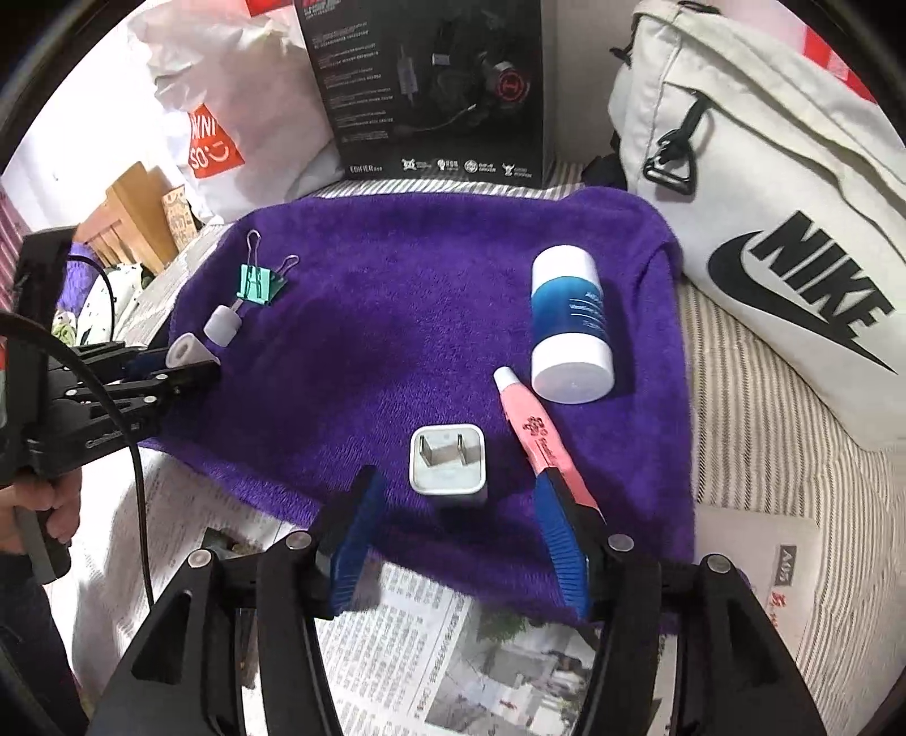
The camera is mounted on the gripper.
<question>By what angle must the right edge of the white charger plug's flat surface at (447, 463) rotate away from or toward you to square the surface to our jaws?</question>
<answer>turn it 7° away from me</answer>
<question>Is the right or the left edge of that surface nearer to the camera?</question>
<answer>right</answer>
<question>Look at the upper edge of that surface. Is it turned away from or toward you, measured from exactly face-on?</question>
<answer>away</answer>
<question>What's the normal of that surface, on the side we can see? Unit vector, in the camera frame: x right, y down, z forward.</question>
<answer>(-0.14, -0.53, -0.84)</answer>
